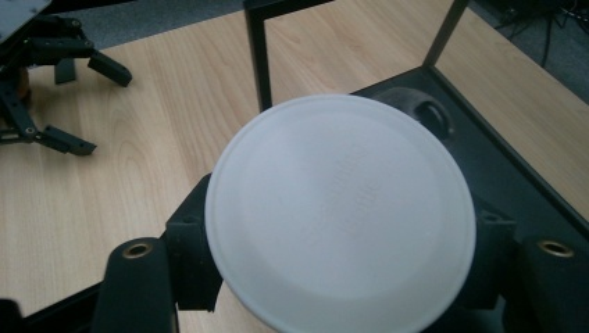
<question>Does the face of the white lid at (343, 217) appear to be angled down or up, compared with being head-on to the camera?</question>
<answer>Up.</answer>
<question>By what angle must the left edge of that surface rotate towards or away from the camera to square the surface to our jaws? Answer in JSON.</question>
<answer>{"turn": "towards", "degrees": 1}</answer>
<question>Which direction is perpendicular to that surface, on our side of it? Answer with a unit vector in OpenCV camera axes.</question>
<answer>(-0.01, -0.43, -0.90)</answer>
